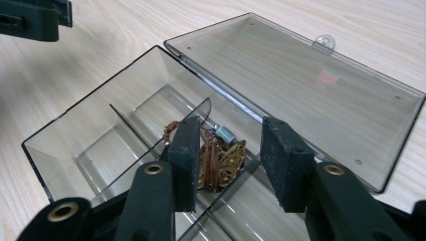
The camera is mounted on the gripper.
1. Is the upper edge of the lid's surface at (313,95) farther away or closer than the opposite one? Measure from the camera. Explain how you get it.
Normal (right, down, forward): x=-0.12, y=-0.49, z=-0.86
Result: farther away
